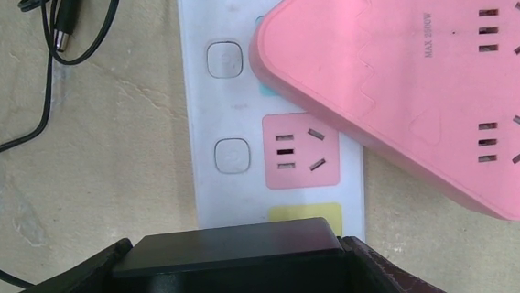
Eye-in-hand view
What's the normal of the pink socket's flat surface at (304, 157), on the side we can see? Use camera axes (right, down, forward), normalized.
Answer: (0.04, 0.06, -1.00)
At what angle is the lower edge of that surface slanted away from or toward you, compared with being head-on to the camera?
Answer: 5° away.
